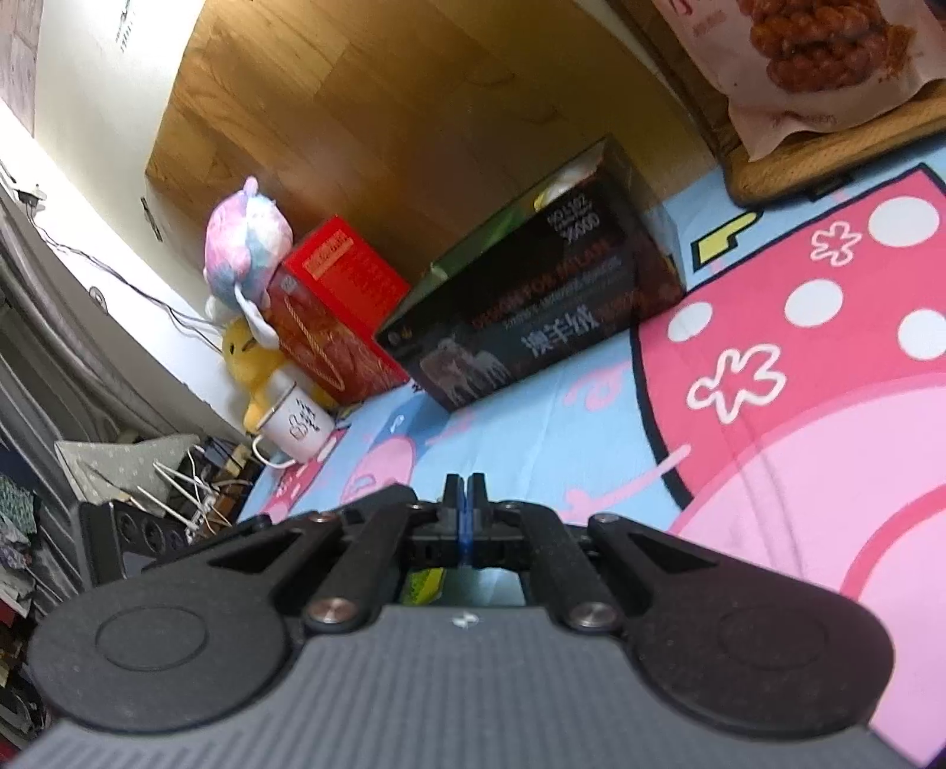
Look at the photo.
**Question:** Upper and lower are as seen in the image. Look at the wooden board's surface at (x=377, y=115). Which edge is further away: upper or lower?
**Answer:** The lower edge.

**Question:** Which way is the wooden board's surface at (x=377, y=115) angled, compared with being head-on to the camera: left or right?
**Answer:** Left.

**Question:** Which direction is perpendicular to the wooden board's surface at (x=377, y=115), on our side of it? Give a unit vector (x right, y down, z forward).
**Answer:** [-0.37, 0.73, -0.58]

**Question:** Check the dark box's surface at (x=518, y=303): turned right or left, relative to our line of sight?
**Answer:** Left.

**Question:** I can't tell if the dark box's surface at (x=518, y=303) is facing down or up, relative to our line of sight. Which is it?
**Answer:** Down.

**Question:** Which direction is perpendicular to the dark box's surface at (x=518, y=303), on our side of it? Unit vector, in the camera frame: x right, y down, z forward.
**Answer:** [-0.32, 0.66, -0.68]

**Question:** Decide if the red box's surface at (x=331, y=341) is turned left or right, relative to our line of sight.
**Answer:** Left.

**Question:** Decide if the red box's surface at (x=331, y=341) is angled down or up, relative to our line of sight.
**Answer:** Down.

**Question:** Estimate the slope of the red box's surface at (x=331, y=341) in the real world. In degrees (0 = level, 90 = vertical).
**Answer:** 89 degrees.

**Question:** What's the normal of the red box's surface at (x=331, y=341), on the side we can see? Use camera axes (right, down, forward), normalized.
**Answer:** [-0.42, 0.73, -0.54]

